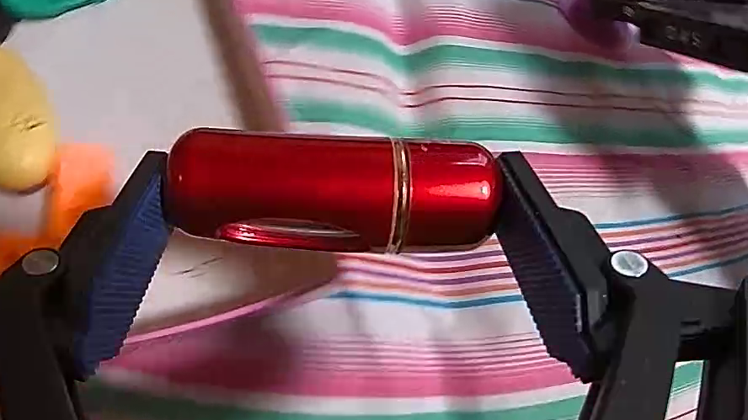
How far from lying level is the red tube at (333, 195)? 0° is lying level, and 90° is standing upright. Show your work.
Ends: right (501, 200); left (166, 176)
Axis, left to right (right, down, forward): (1.00, 0.06, 0.06)
Up: (0.21, -0.38, -0.90)
Result: 7 degrees
